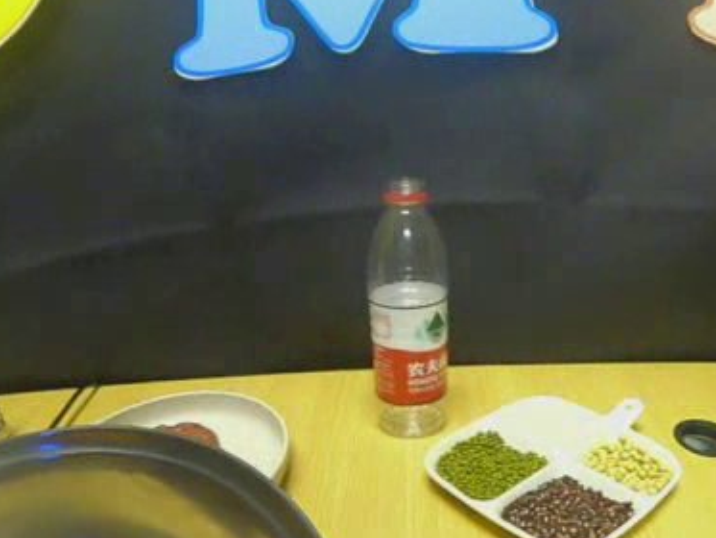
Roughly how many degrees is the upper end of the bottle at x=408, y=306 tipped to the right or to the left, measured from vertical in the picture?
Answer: left by 1 degree
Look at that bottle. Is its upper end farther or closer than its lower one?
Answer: closer
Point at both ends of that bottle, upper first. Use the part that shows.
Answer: x=405, y=177 and x=410, y=435
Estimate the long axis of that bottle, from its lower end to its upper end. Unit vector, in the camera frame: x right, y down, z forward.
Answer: (-0.04, -0.99, -0.11)
